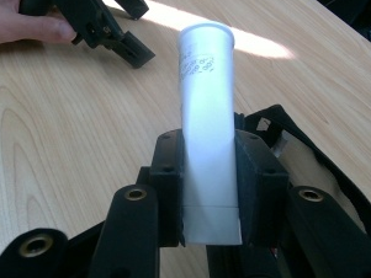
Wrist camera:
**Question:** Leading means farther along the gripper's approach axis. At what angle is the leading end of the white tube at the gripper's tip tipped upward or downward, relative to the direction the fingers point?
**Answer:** 55 degrees upward

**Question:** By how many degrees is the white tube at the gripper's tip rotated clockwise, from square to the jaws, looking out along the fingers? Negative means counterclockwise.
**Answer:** -1

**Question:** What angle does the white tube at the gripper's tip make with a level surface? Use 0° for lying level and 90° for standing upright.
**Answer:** 16 degrees

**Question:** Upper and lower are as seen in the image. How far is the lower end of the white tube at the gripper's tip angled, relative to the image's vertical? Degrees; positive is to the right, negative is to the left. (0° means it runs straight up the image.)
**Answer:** 2

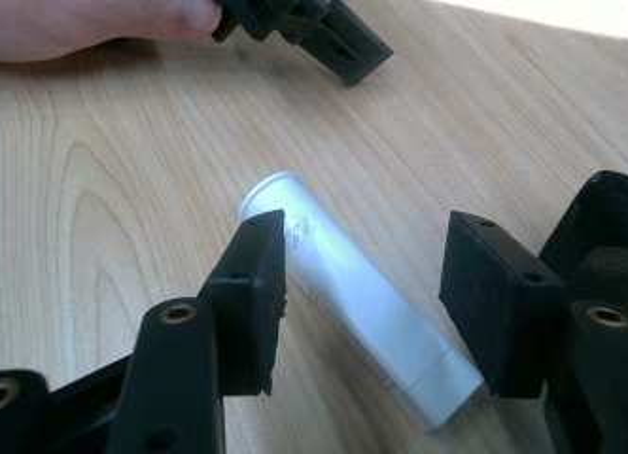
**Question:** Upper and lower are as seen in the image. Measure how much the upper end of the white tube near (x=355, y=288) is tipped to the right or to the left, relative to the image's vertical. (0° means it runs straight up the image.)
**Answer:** 39 degrees to the left

